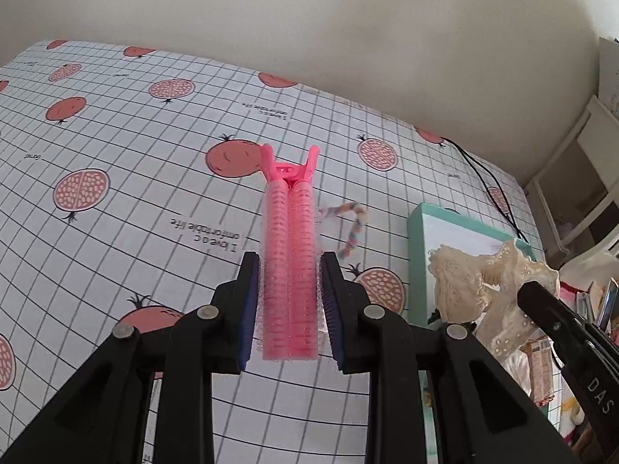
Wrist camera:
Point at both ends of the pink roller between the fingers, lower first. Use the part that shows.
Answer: (290, 359) and (289, 144)
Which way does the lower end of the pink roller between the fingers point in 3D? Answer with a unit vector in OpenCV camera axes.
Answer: x=0.04, y=0.89, z=-0.44
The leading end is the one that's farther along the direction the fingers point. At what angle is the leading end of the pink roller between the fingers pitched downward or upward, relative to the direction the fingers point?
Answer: 39° upward
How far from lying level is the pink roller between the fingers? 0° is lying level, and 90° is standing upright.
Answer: 5°
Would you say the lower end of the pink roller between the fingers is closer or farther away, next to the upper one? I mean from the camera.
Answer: closer
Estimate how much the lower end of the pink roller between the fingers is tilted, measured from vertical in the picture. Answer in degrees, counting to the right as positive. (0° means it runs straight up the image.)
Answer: 0
